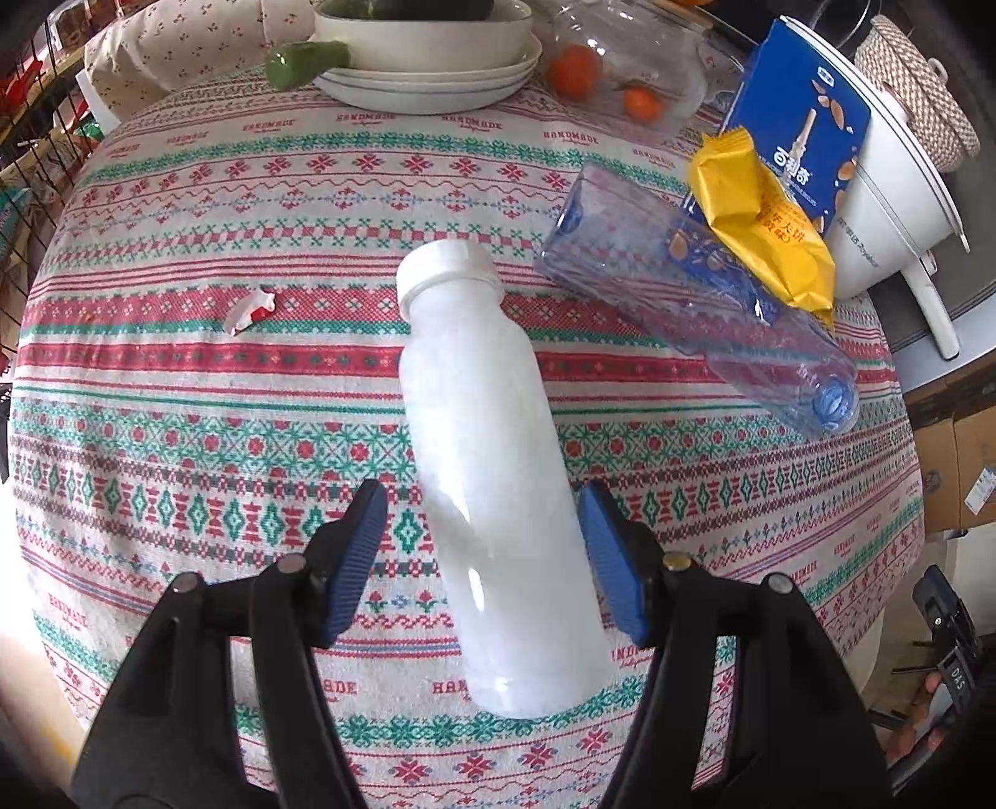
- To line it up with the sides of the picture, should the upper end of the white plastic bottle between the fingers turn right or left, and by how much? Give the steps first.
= Ends: upper column 436, row 240; lower column 553, row 715
Result: Turn it right by 14 degrees.
